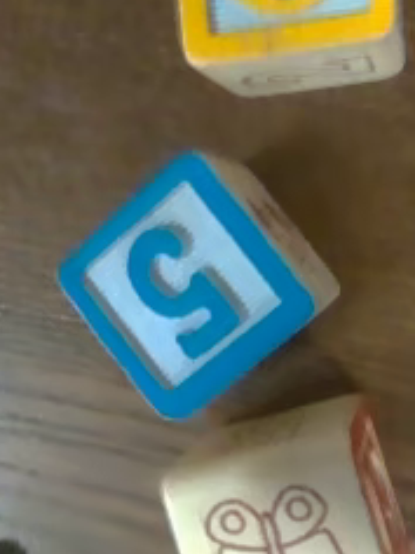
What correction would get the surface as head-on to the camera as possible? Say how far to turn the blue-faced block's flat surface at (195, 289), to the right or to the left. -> turn it 17 degrees to the right
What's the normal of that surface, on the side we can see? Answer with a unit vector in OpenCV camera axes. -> (-0.28, 0.06, -0.96)
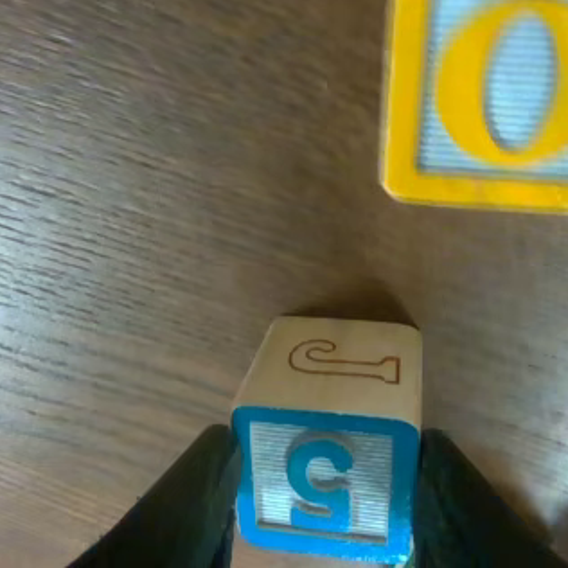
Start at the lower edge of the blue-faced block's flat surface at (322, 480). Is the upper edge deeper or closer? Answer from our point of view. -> closer
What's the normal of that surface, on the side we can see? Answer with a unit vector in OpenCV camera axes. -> (-0.18, 0.31, -0.93)
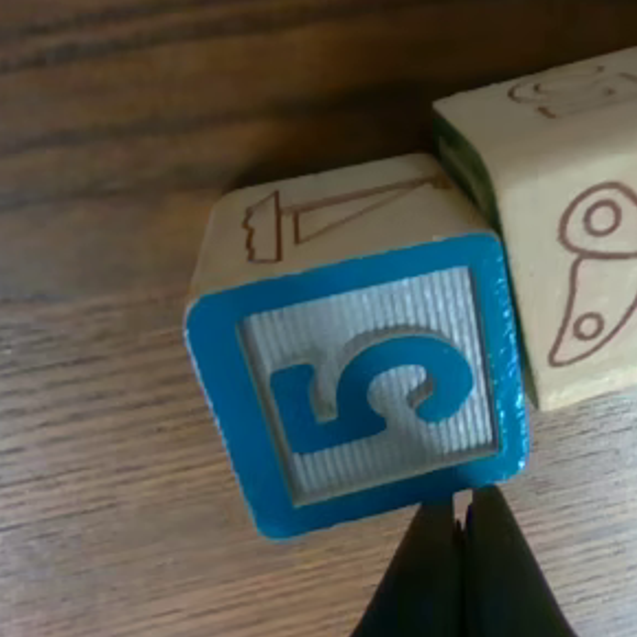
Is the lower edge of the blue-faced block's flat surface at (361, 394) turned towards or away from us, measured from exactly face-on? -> away from us
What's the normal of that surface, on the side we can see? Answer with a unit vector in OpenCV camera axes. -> (0.00, 0.40, -0.92)
